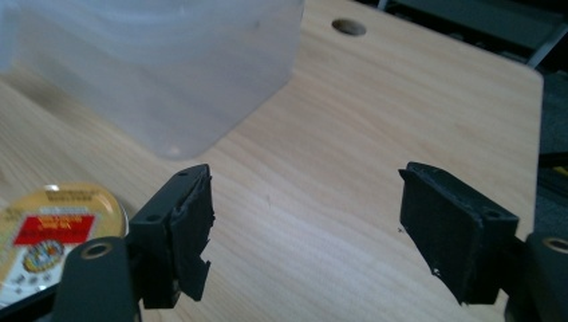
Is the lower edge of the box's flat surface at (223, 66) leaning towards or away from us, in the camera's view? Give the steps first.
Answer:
Normal (right, down, forward): x=0.80, y=0.50, z=-0.33
Result: away
